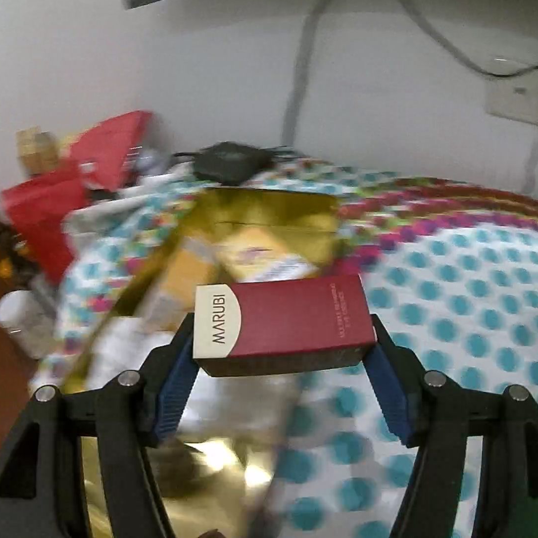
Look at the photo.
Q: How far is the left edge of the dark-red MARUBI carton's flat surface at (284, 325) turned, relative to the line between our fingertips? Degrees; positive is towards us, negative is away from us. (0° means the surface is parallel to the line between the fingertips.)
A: -1
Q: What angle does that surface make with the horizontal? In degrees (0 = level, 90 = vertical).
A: 14°
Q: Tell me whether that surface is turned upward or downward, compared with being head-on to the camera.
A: Up
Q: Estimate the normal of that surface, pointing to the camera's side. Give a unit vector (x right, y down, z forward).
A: [-0.04, -0.53, -0.85]
